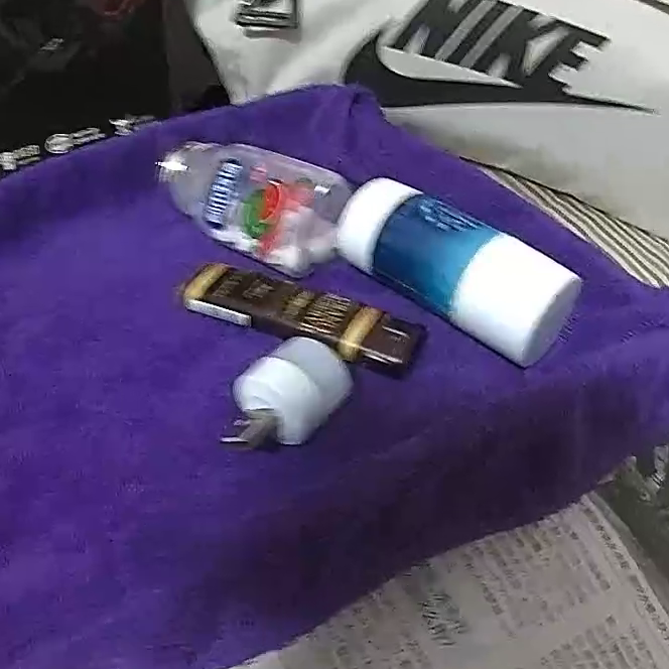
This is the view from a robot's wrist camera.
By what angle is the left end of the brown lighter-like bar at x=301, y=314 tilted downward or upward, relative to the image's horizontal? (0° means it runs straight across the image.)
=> Upward by 18 degrees
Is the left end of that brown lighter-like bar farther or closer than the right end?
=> Farther
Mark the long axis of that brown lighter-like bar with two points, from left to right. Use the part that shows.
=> x=183, y=280 and x=417, y=354
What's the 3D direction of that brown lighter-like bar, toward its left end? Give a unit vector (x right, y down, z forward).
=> (-0.90, -0.32, 0.29)
